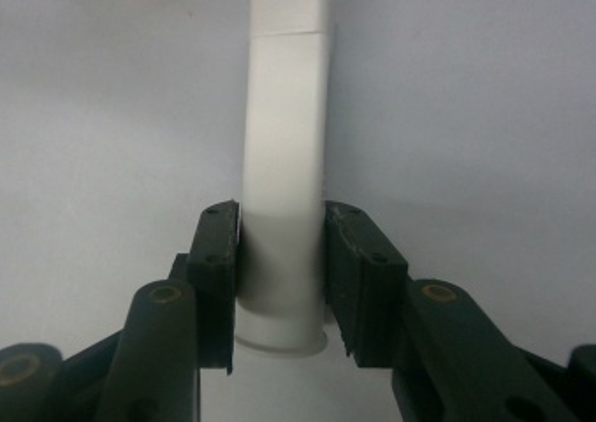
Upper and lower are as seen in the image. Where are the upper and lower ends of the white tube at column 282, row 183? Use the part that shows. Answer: column 292, row 0 and column 272, row 354
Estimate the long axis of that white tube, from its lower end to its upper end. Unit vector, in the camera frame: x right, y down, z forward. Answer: x=0.06, y=-0.99, z=-0.08
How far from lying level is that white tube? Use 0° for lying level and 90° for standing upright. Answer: 1 degree
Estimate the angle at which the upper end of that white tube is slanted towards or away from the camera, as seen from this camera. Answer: 1 degree towards
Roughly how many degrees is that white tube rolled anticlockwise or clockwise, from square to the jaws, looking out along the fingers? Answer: 3 degrees clockwise
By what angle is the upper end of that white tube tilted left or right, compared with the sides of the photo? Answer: 3 degrees right
